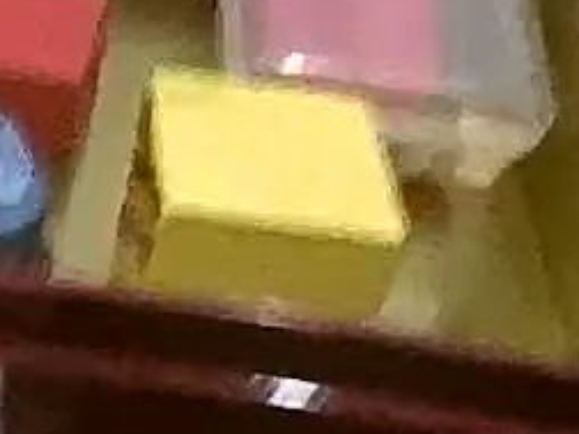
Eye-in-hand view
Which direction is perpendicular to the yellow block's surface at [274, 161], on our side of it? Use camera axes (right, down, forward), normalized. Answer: x=0.23, y=-0.72, z=-0.66
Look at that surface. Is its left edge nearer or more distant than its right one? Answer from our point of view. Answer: nearer
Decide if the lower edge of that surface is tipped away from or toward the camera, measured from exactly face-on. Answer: toward the camera
